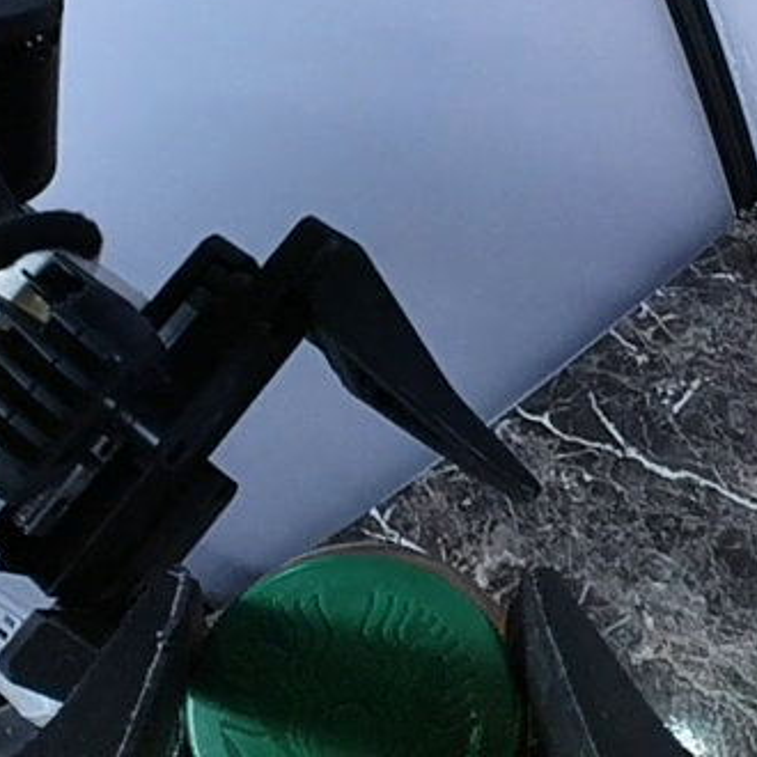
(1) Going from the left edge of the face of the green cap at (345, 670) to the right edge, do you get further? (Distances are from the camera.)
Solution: No
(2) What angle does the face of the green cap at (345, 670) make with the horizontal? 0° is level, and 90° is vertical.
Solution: 32 degrees
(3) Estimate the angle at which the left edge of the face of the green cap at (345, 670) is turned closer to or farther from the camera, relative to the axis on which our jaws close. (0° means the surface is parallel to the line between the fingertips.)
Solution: 14 degrees farther from the camera
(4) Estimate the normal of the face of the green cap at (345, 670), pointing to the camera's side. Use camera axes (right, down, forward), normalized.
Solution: (-0.23, -0.35, -0.91)
